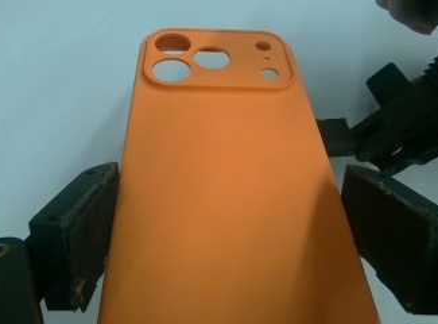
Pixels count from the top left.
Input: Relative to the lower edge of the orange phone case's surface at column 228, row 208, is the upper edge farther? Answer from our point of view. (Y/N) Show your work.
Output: Normal (right, down, forward): x=0.11, y=-0.54, z=-0.84
Result: Y
